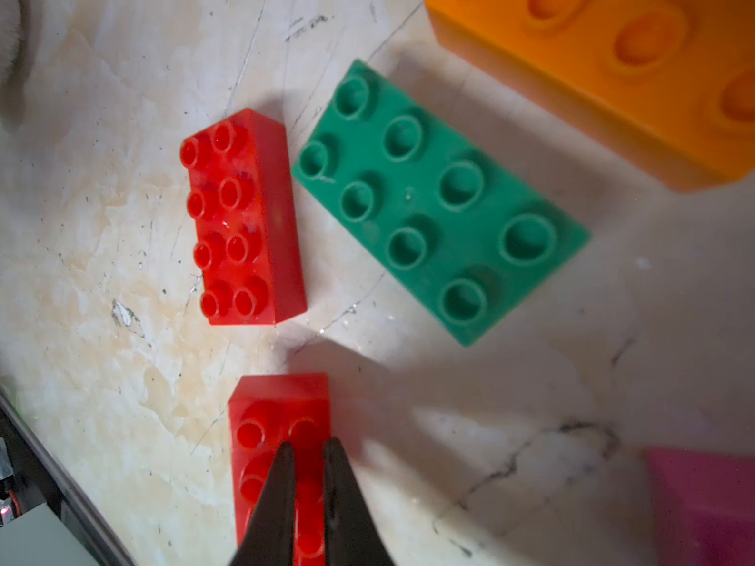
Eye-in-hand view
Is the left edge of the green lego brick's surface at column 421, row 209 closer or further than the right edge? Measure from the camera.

Further

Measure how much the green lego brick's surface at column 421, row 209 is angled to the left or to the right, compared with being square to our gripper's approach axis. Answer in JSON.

{"direction": "left", "degrees": 34}

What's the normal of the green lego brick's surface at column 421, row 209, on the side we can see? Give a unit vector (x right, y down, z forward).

[-0.32, 0.06, -0.95]

